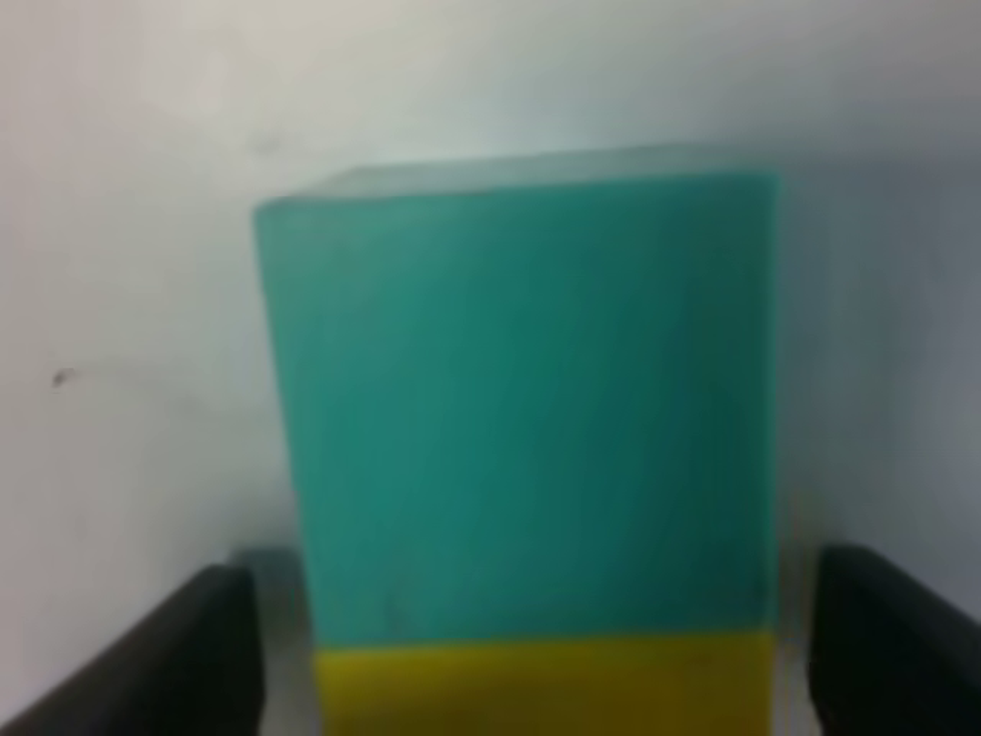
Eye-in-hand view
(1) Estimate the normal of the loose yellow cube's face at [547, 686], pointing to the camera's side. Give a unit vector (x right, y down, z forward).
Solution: (-0.01, 0.26, -0.97)
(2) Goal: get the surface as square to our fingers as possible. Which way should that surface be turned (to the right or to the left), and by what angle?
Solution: turn it to the right by 2°
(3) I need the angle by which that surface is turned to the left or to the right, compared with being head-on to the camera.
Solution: to the right by 3°
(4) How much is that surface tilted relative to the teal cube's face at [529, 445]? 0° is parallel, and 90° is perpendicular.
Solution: 1°
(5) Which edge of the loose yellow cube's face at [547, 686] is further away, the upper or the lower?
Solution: the lower edge
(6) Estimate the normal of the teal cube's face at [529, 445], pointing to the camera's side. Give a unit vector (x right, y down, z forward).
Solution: (-0.01, 0.28, -0.96)
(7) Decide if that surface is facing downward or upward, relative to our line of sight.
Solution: downward
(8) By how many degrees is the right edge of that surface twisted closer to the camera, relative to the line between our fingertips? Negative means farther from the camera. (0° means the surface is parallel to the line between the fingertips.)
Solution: 2
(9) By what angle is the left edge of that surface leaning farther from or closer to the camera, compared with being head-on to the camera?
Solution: closer to the camera by 2°
